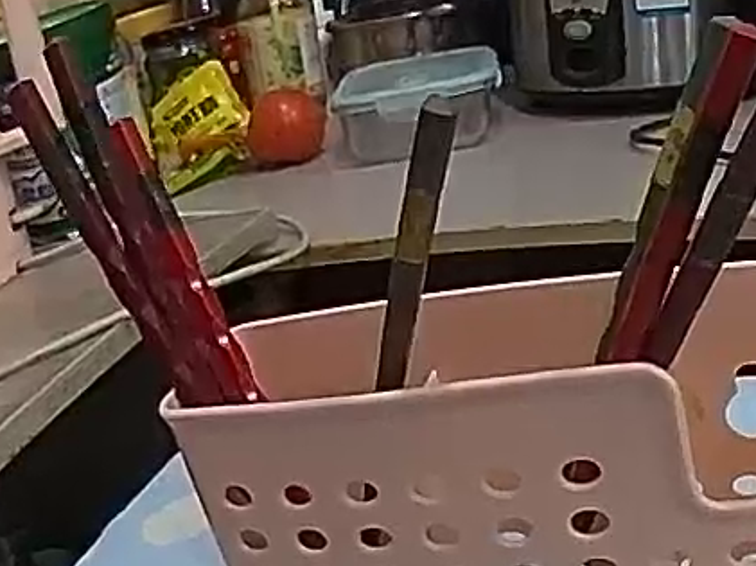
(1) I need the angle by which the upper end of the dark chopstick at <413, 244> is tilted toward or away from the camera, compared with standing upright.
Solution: toward by 25°
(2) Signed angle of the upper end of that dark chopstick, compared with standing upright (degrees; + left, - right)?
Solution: -18
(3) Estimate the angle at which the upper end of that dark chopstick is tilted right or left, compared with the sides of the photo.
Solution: right by 11°
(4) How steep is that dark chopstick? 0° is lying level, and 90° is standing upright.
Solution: 60°
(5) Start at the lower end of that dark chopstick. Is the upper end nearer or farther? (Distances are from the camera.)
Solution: nearer
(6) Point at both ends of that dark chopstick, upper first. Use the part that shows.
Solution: <442, 98> and <388, 392>
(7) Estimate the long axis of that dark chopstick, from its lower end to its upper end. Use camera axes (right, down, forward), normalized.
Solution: (0.09, -0.74, -0.67)
